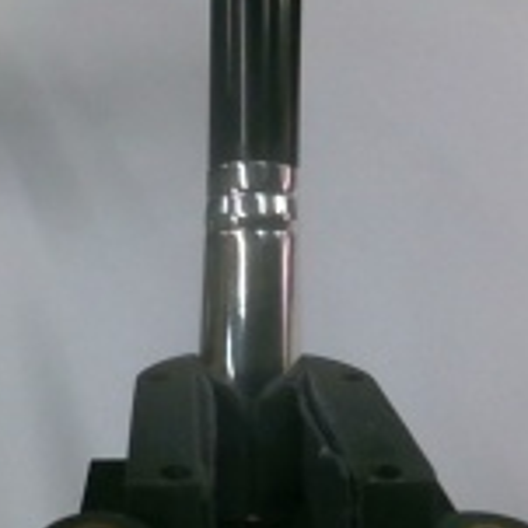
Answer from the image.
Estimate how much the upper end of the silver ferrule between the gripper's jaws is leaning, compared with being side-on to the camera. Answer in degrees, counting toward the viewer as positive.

0

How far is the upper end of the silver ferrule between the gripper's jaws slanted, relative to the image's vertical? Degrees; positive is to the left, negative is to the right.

-1

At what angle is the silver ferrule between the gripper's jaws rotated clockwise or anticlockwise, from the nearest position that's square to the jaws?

0°.

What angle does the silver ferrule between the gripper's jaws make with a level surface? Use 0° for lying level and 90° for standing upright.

46°.

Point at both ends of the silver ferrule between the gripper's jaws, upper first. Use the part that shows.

<254, 162> and <251, 393>

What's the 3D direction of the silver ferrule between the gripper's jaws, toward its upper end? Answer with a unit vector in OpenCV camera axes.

(0.01, -1.00, 0.03)

